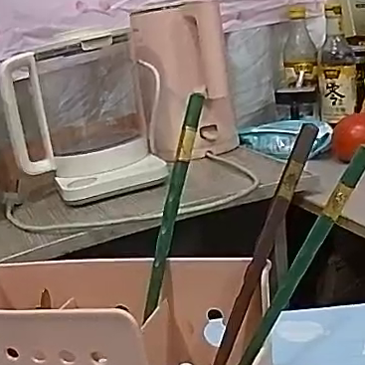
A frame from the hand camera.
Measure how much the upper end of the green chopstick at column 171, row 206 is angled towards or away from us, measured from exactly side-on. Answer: 0 deg
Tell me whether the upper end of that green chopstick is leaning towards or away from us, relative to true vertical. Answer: away from us
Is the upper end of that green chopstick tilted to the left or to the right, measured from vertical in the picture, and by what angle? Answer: 12 deg to the right
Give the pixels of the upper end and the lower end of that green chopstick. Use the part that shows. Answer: column 198, row 91 and column 148, row 322
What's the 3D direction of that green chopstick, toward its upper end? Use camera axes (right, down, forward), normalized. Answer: x=0.20, y=-0.98, z=0.05
